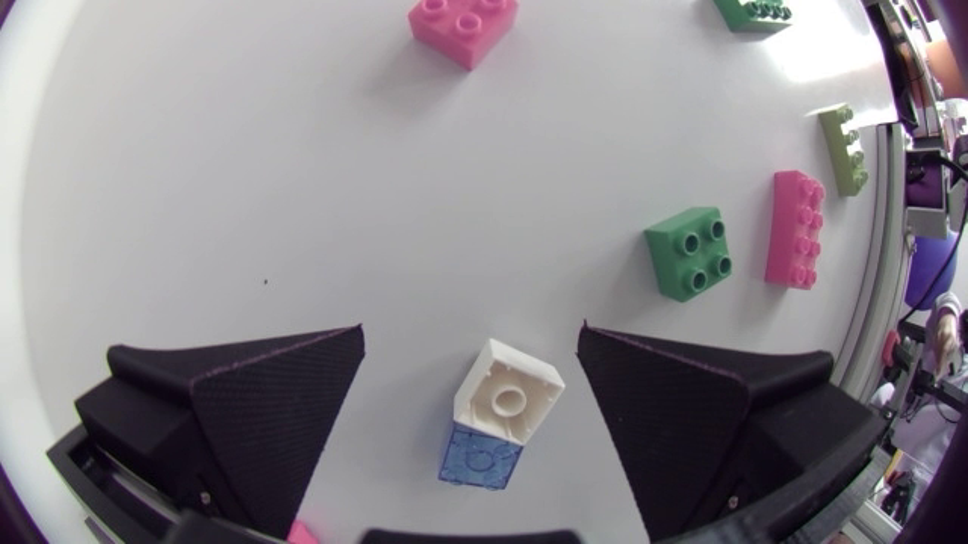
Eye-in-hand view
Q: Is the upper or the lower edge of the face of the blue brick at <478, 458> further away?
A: lower
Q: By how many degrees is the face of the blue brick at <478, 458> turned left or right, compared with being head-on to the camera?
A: 0 degrees
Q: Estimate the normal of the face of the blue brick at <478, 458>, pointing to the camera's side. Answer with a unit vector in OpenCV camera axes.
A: x=0.02, y=0.19, z=-0.98
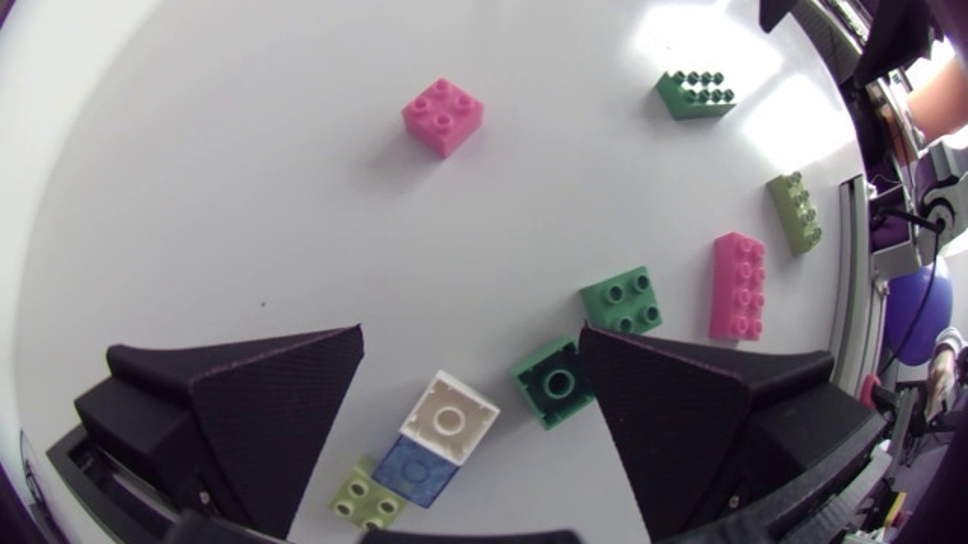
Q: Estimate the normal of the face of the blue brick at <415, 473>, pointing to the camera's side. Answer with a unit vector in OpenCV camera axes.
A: x=0.05, y=-0.14, z=-0.99
